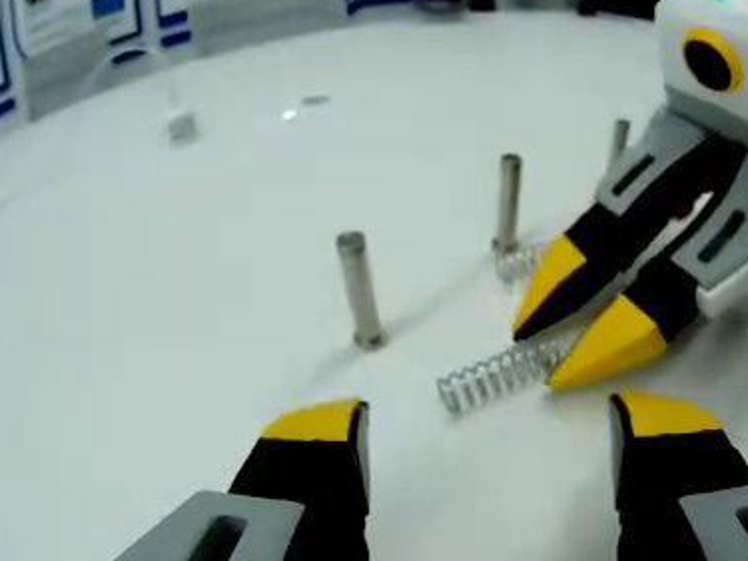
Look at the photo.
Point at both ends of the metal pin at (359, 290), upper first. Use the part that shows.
(348, 231) and (372, 348)
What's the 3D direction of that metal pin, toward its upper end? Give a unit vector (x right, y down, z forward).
(-0.12, -0.73, -0.67)
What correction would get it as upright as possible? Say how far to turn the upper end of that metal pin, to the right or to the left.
0 degrees
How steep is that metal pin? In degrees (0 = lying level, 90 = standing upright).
89 degrees
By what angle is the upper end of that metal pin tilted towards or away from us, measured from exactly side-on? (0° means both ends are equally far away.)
towards by 44 degrees
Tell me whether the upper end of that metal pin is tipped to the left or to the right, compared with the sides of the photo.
left
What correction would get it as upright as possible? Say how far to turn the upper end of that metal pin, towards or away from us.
turn it away from us by 1 degree
